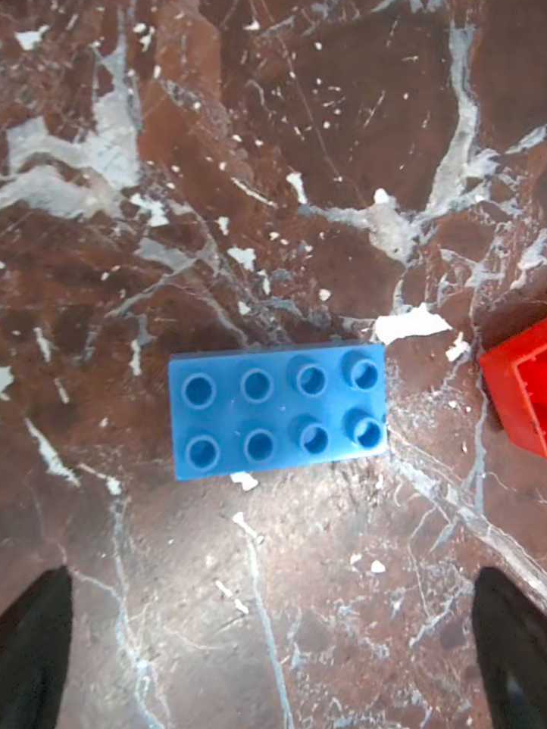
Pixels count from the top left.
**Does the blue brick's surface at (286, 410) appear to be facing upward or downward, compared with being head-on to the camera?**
downward

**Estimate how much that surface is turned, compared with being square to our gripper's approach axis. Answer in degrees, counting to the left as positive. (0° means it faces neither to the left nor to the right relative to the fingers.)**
-12

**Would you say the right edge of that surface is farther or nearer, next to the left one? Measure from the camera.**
farther

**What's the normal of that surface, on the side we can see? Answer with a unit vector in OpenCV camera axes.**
(0.20, 0.09, -0.98)

